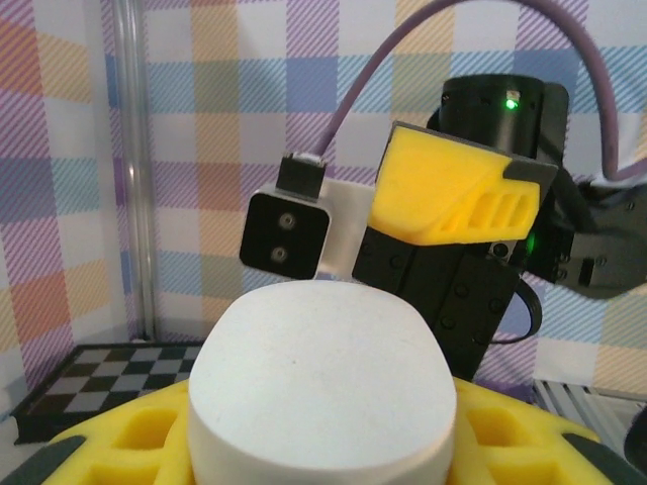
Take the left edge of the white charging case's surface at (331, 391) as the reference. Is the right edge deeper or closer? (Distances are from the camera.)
deeper
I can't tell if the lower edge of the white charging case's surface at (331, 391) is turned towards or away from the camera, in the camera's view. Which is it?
towards
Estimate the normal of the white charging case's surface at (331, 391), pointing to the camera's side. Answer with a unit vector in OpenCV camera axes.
(0.09, -0.91, -0.40)
